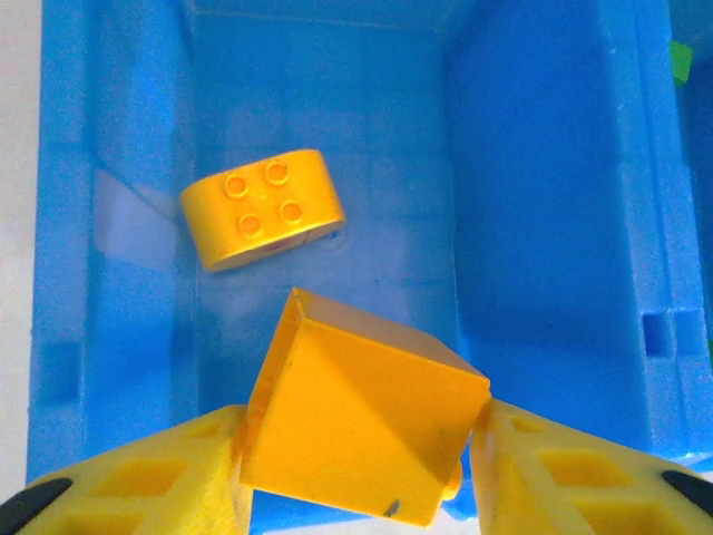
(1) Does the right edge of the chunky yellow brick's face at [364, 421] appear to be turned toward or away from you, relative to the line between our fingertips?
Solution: Away.
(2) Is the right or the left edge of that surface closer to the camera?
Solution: Left.
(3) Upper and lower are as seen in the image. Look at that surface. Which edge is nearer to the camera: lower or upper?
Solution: Upper.
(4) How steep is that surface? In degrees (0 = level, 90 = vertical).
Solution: 13 degrees.
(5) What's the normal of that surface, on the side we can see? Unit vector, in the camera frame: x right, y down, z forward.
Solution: x=0.18, y=0.13, z=-0.98
